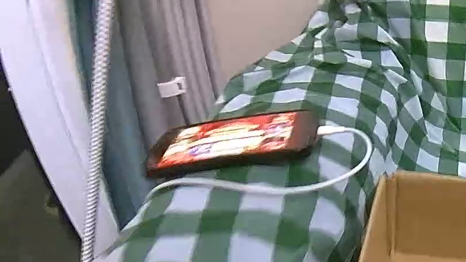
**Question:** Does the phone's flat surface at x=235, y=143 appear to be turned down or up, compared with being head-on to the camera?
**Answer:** up

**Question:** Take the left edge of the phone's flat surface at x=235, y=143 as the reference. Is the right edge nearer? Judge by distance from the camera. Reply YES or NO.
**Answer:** YES

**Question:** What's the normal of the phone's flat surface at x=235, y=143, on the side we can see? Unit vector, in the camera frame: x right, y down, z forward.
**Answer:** [-0.22, -0.87, -0.45]

